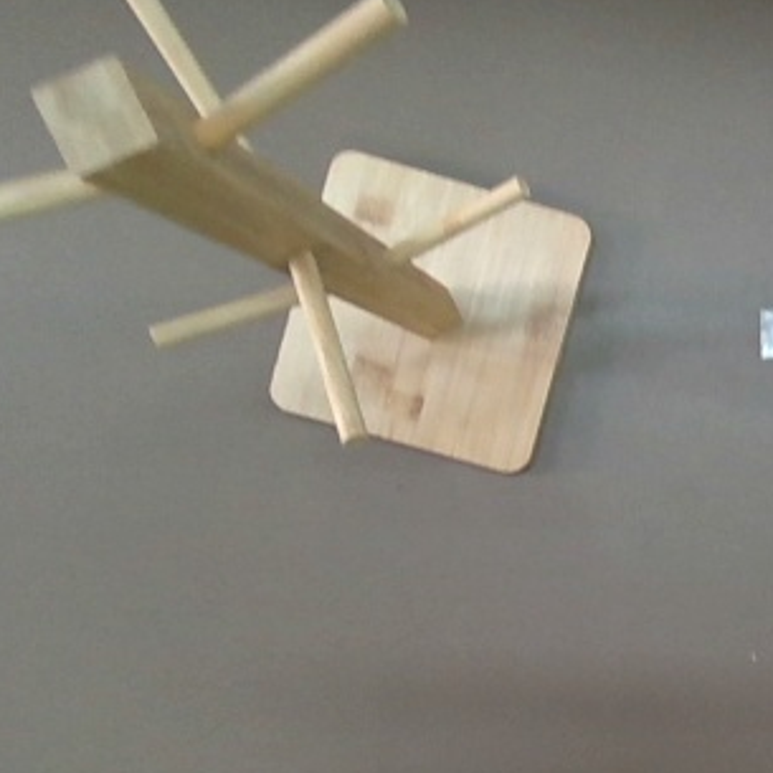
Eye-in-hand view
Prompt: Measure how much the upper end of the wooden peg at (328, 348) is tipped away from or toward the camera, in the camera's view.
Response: Away from the camera by 24 deg.

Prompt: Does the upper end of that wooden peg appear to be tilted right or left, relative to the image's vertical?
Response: Left.

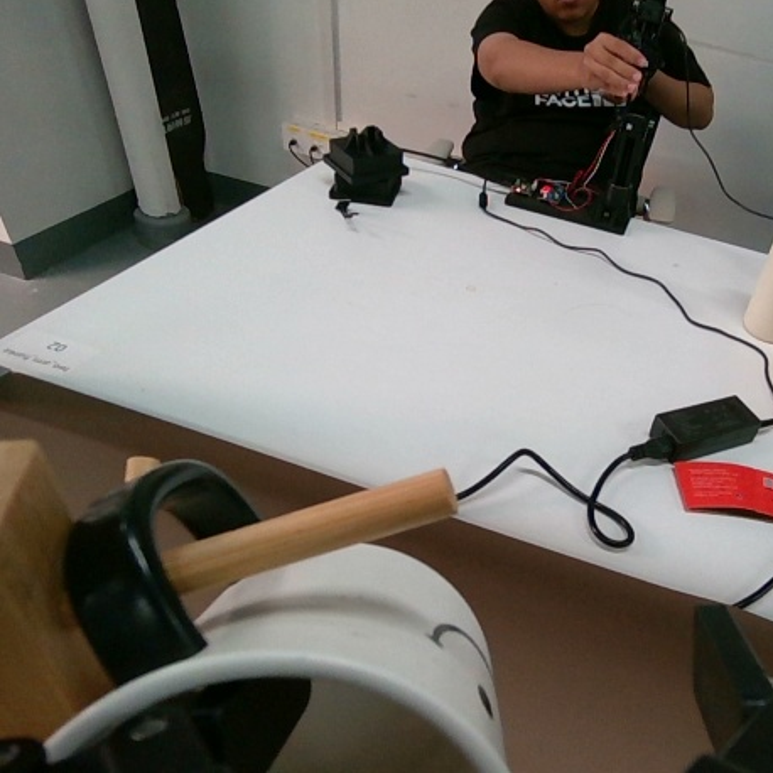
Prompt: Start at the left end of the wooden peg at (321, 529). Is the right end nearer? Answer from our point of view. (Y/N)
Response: Y

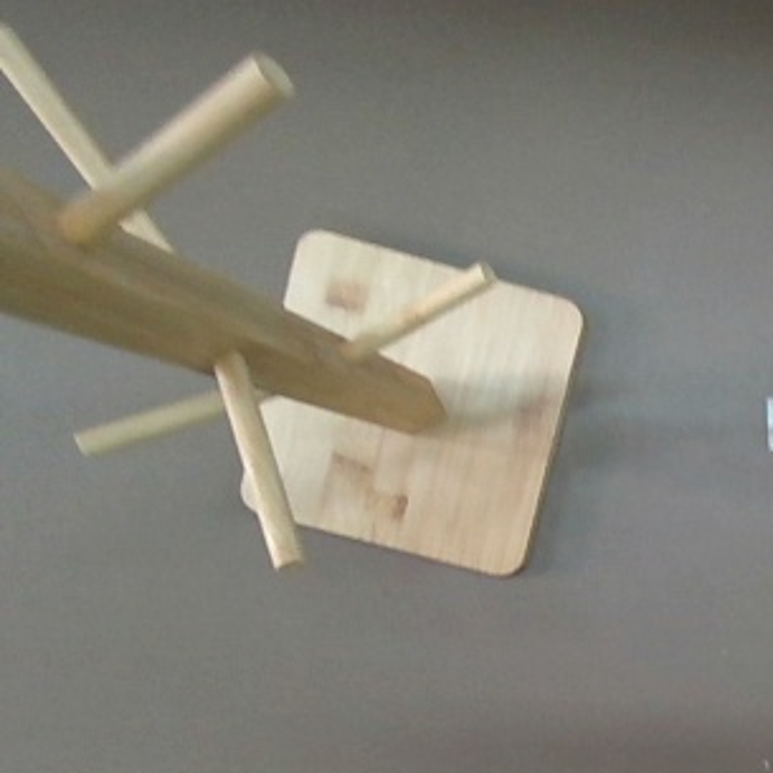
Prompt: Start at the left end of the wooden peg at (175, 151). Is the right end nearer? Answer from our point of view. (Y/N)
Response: Y

